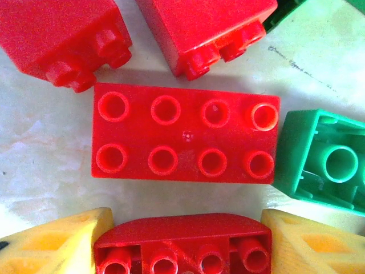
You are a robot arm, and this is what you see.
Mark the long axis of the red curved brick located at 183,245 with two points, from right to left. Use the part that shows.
273,242 and 93,247
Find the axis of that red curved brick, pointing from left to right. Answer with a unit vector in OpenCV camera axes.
[1.00, -0.01, 0.05]
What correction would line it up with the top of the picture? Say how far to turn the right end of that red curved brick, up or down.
turn it down by 2°
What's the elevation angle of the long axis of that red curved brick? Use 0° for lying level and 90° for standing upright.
2°
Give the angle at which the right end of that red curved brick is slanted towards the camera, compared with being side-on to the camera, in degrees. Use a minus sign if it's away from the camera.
-3
